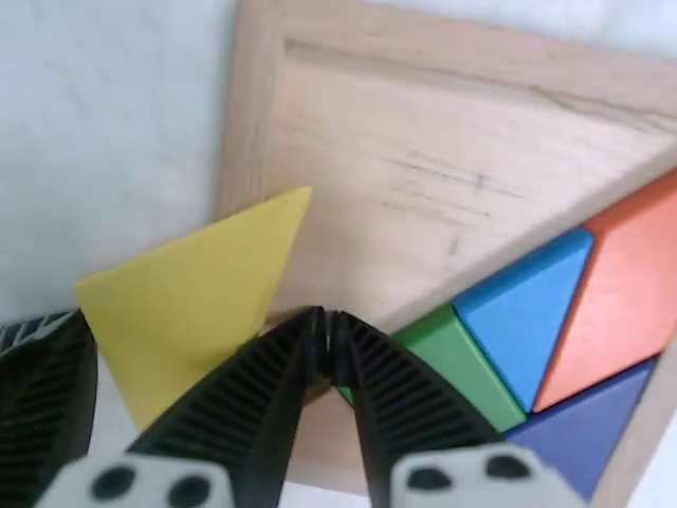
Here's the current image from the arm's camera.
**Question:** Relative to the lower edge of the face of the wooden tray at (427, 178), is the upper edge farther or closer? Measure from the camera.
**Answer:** closer

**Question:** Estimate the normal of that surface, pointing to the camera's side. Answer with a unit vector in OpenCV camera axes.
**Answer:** (-0.04, 0.33, -0.94)

